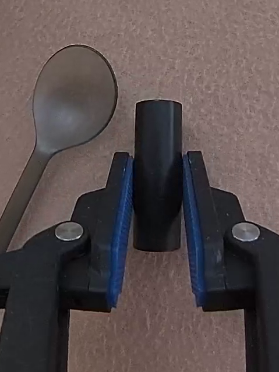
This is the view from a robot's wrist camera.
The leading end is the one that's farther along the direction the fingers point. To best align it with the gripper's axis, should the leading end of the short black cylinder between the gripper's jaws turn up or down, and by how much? turn it down by 62 degrees
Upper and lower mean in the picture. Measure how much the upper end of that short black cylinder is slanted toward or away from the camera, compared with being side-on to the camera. toward by 3 degrees
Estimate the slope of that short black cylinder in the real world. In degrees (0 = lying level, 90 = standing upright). 6 degrees
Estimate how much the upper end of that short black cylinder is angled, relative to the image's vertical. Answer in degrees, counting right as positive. 1
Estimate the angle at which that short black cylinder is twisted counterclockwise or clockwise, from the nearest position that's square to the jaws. clockwise by 1 degree
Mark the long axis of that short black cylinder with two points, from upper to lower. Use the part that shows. (159,99) and (156,252)
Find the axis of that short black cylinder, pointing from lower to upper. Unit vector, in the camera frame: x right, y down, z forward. (0.02, -1.00, -0.09)
